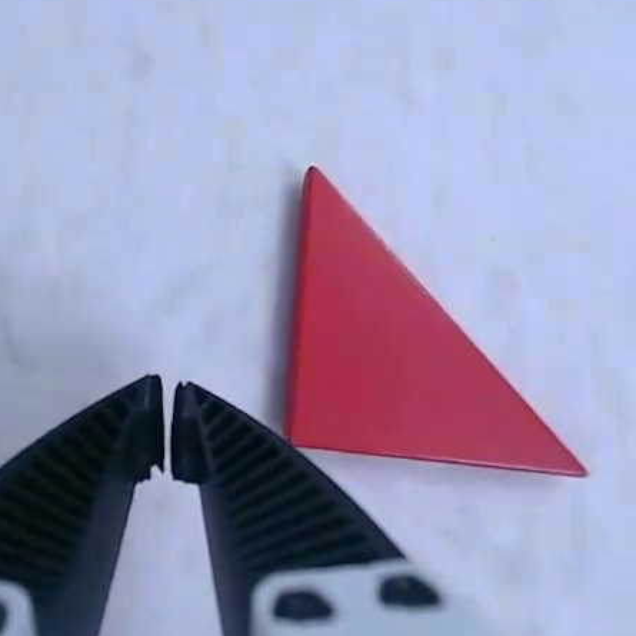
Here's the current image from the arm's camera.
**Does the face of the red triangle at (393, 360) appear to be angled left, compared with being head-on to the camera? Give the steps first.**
Normal (right, down, forward): (0.22, -0.11, -0.97)
Result: No.

